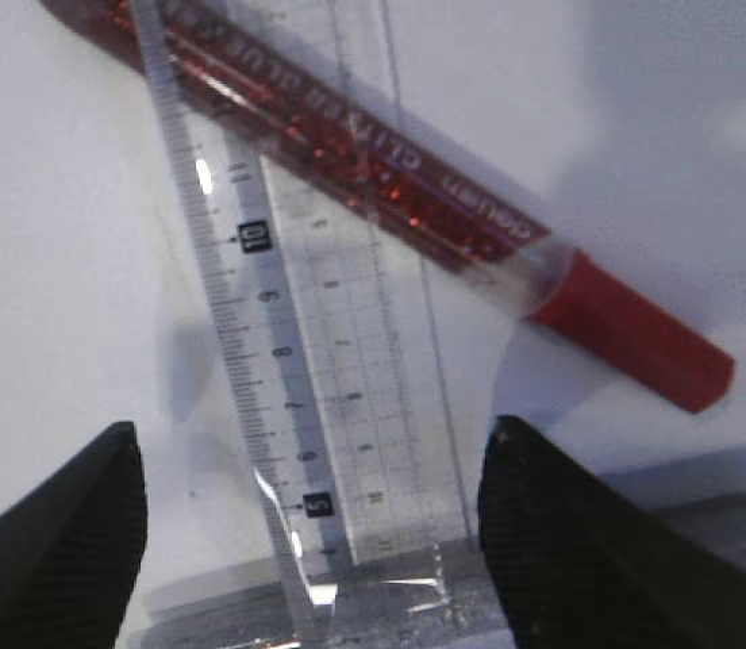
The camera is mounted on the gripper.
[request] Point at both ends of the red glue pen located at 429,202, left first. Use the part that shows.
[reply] 154,19 and 722,395
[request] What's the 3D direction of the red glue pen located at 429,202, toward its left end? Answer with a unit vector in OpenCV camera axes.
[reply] (-0.83, -0.52, -0.20)
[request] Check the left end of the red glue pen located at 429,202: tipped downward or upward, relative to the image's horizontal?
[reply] up
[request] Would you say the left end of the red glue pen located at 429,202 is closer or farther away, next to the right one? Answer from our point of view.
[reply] closer
